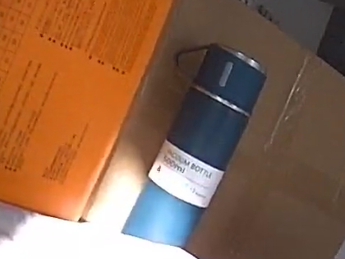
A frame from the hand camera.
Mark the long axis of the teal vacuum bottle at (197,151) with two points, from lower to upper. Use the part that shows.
(151,248) and (238,52)
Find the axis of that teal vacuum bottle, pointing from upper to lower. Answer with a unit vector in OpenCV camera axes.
x=-0.41, y=0.91, z=0.07
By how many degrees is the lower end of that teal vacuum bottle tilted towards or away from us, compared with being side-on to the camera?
5 deg away from us
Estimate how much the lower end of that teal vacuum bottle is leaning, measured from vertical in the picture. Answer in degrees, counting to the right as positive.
-24
